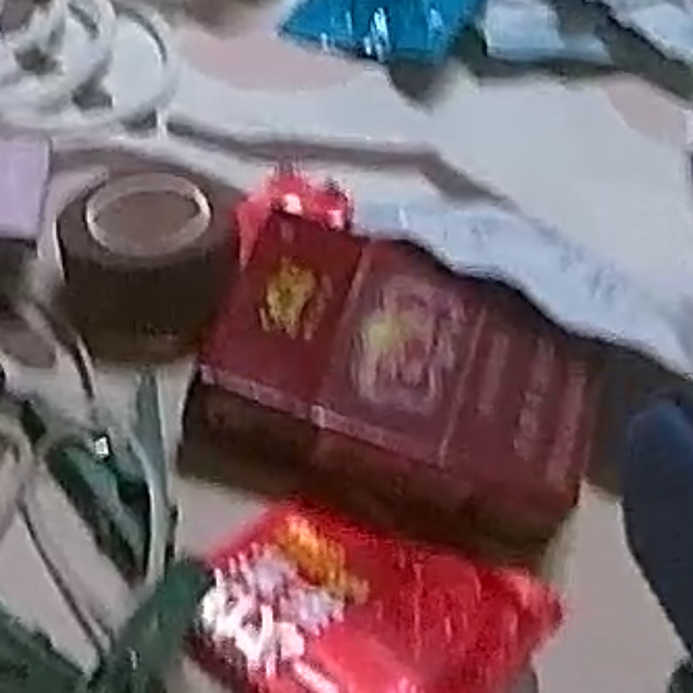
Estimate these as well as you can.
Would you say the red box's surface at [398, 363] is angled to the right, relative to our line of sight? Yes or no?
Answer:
Yes.
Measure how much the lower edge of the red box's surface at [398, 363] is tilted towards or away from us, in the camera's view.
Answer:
35 degrees towards.
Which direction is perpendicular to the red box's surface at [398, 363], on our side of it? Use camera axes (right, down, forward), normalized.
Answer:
x=0.21, y=-0.56, z=-0.80
